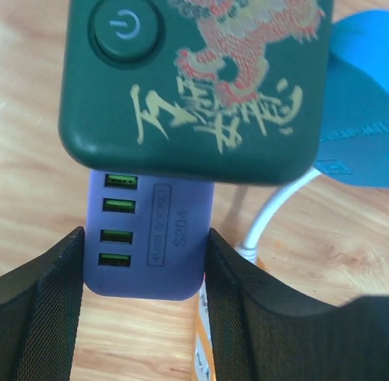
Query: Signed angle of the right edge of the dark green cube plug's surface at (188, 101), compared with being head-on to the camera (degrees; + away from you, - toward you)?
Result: 7
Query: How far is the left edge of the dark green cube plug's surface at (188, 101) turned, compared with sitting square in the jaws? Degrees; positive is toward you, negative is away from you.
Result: 2
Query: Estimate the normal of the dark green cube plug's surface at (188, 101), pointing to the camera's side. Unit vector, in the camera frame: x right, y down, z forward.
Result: x=0.13, y=0.15, z=-0.98
